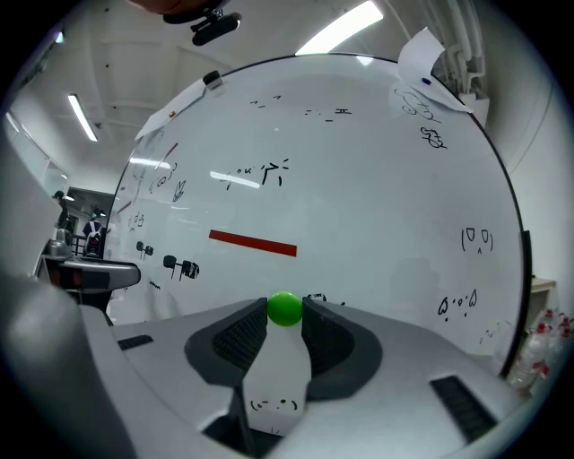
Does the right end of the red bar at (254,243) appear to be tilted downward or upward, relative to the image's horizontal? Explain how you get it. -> Ends: right (297,251); left (209,234)
Result: downward
